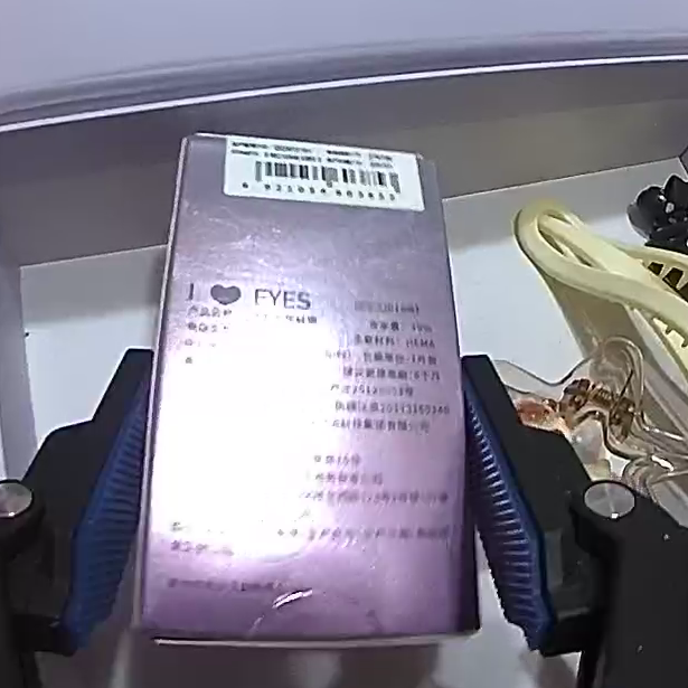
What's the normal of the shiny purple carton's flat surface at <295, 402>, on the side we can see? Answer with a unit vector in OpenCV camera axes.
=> x=0.22, y=-0.41, z=-0.89
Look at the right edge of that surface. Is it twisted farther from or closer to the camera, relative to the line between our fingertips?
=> farther
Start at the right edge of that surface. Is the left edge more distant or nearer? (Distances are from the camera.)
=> nearer
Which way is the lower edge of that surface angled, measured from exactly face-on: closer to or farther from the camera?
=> closer
